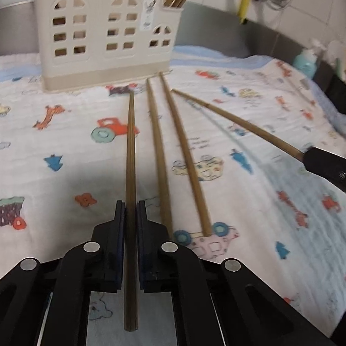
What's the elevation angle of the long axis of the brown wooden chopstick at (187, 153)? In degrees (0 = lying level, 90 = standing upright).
1 degree.
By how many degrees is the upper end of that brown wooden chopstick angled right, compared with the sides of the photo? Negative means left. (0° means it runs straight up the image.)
-16
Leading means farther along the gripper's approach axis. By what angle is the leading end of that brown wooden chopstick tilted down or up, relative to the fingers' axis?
35 degrees up.
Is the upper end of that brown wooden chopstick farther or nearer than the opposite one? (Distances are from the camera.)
Farther.
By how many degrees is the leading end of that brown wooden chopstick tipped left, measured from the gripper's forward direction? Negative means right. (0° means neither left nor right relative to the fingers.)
4
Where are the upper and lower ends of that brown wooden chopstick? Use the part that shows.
(160, 72) and (207, 236)
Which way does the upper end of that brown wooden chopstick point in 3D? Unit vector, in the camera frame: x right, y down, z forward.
[-0.18, -0.82, 0.55]
